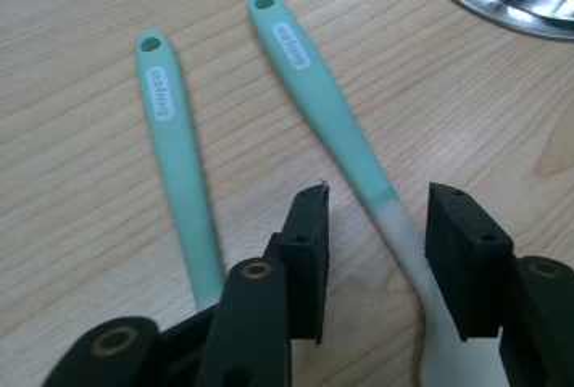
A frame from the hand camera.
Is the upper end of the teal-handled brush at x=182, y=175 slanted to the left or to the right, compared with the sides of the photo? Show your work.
Ends: upper x=149, y=31; lower x=213, y=305
Result: Left
